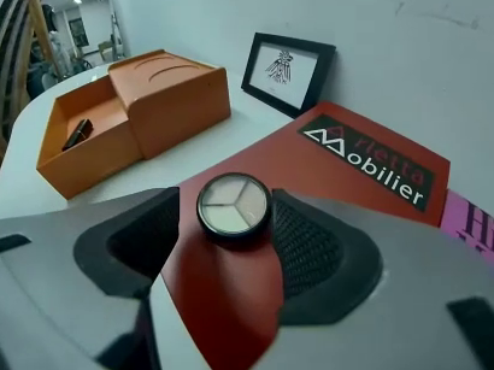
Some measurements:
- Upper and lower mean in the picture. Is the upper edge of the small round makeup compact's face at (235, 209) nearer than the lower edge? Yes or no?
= no
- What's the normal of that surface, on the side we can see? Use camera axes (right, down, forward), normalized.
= (0.02, -0.54, -0.84)
